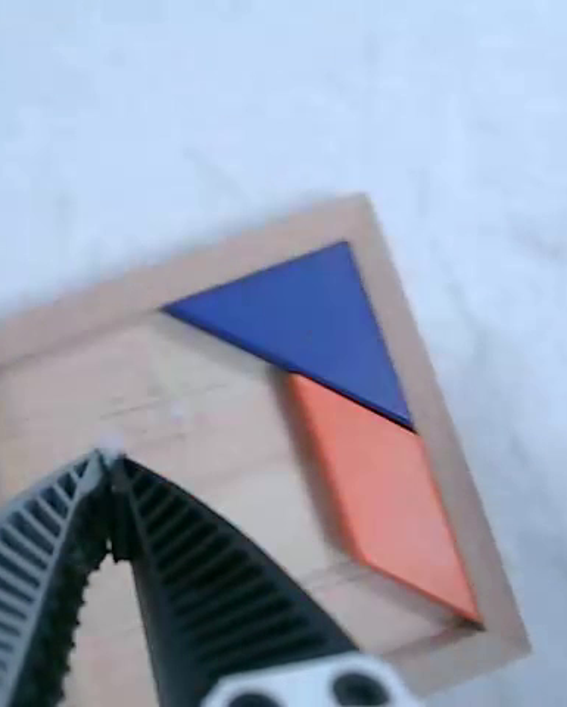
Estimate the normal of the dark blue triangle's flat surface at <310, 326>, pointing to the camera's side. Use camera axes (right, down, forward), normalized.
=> [0.28, -0.03, -0.96]
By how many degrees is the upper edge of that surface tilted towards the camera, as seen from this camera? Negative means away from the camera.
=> -4
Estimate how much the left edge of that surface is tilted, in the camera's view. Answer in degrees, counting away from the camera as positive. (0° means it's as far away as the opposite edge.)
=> -18
